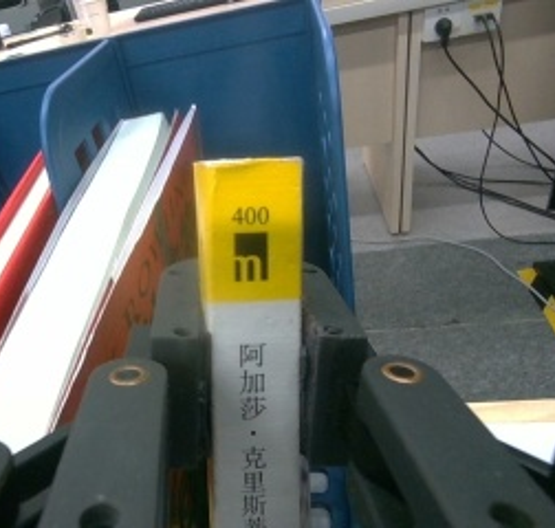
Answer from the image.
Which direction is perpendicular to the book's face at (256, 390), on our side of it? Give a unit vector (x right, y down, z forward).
[0.18, 0.17, -0.97]
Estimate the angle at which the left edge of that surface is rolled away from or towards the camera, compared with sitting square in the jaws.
1 degree towards
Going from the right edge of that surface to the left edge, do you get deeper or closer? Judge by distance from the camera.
closer
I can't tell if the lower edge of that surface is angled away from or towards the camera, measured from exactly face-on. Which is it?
away
